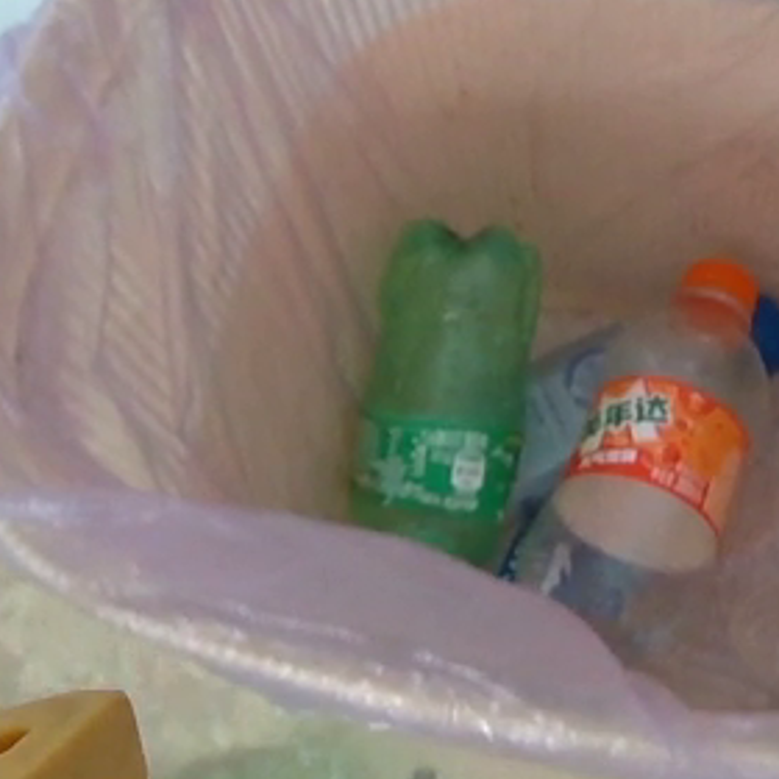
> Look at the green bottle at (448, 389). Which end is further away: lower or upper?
the upper end
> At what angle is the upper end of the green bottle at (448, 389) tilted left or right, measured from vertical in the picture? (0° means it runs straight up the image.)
right by 10°
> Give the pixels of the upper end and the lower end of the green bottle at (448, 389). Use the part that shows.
(478, 223) and (419, 556)
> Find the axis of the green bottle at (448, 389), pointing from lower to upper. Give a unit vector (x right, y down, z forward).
x=0.18, y=-0.95, z=0.24
